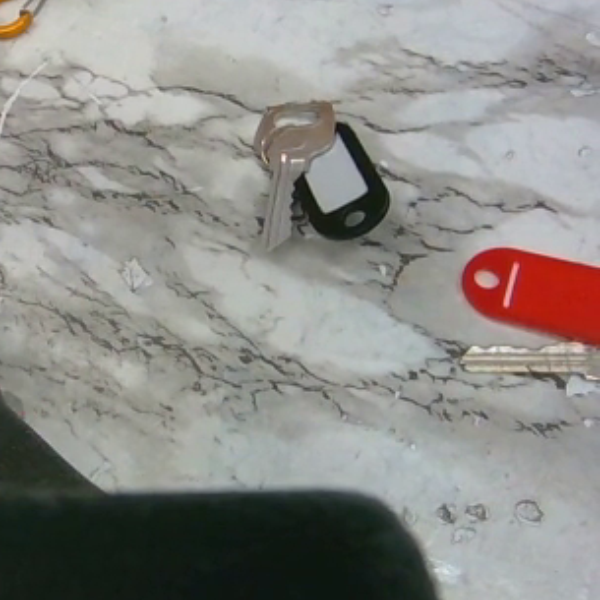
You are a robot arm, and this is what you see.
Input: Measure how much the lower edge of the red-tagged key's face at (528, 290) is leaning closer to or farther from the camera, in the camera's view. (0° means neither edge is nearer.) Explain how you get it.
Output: Normal (right, down, forward): x=-0.03, y=-0.37, z=-0.93
Result: 23 degrees closer.
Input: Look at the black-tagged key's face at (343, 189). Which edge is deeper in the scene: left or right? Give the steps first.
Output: Normal (right, down, forward): x=-0.40, y=-0.52, z=-0.76
Result: Left.
